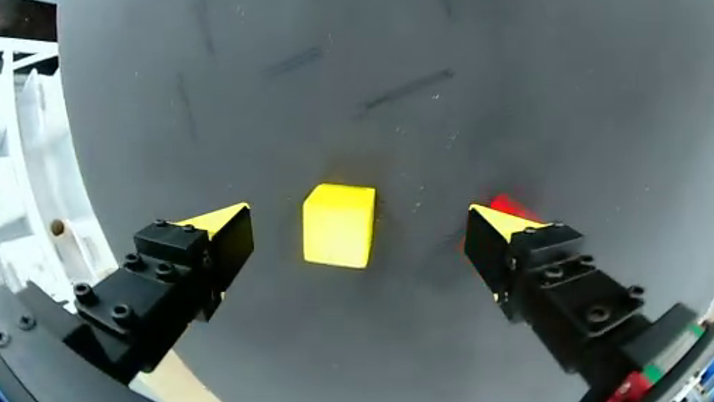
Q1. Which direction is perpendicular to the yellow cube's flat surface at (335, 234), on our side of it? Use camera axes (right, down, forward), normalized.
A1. [-0.11, 0.27, -0.96]

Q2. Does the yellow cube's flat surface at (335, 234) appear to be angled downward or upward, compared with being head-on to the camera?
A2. Downward.

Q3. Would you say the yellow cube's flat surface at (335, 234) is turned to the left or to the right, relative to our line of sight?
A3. To the left.

